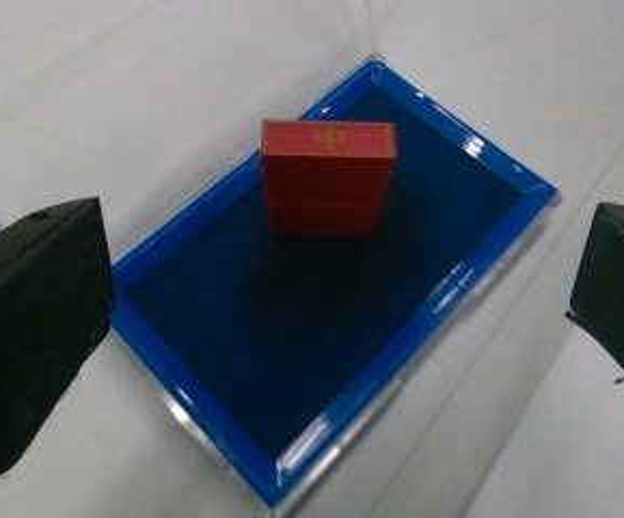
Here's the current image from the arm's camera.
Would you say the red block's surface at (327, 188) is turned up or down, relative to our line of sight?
Down.
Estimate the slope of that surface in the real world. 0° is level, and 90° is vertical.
89°.
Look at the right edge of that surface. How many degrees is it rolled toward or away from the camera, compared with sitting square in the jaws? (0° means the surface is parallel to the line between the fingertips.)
Toward by 1°.
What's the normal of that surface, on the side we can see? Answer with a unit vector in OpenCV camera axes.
[-0.01, 0.91, -0.41]
